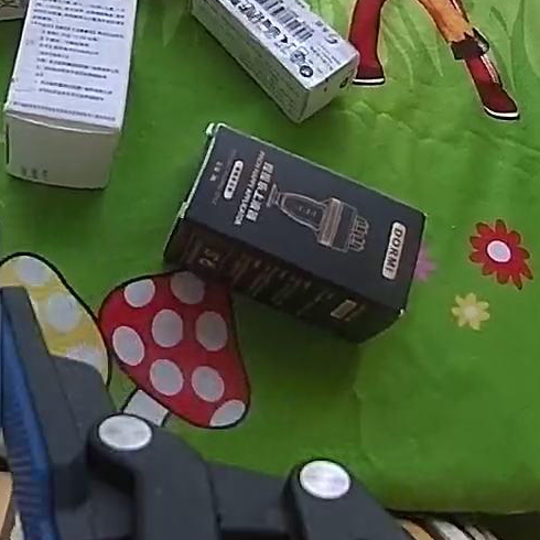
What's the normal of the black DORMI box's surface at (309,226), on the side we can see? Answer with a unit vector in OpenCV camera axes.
x=0.30, y=-0.33, z=-0.90
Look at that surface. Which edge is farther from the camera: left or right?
the right edge
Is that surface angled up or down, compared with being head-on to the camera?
up
